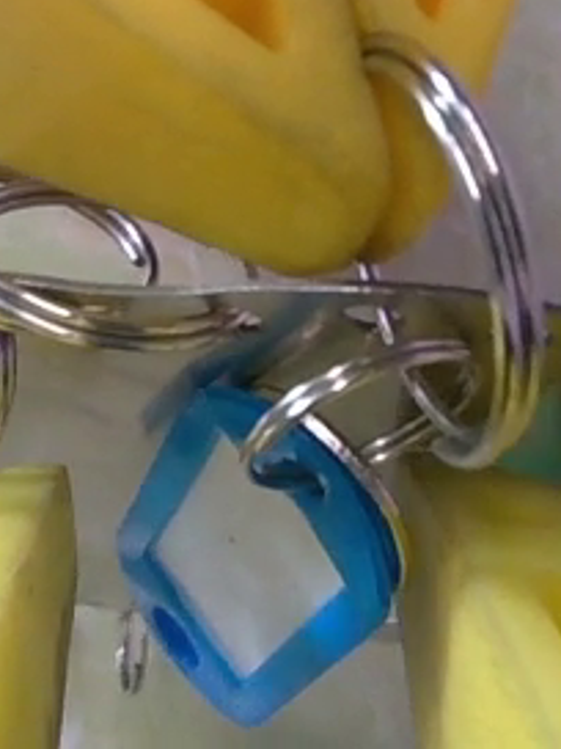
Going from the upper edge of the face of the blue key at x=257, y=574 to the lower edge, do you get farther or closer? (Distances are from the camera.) Farther.
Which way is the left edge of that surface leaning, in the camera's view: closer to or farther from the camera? Farther.
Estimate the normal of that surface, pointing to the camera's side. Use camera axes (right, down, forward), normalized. [-0.56, 0.39, -0.73]
